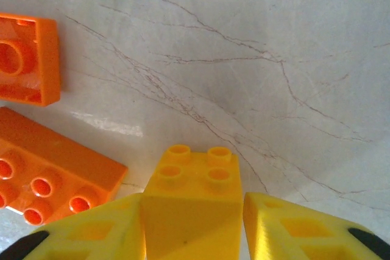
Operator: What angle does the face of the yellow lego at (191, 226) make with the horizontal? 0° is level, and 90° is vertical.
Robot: 4°.
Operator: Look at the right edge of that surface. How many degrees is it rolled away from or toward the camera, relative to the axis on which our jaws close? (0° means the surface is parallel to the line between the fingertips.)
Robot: 5° toward.
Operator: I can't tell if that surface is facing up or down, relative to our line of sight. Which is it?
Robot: Down.
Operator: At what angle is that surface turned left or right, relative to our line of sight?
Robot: 7° left.
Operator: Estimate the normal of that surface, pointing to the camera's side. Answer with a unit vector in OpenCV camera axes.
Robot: (-0.08, 0.32, -0.95)
